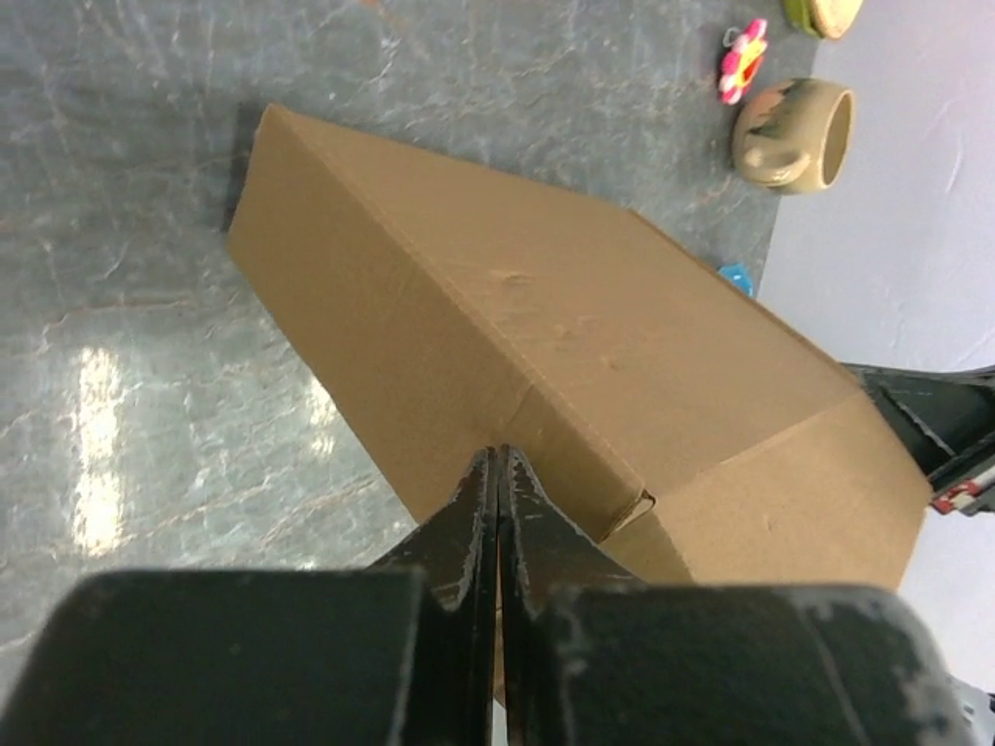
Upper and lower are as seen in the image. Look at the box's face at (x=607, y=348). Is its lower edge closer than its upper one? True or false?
true
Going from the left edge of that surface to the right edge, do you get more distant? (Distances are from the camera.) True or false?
true
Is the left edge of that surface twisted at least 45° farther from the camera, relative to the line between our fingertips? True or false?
false
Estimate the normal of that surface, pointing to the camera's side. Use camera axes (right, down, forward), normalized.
[0.47, -0.75, -0.47]
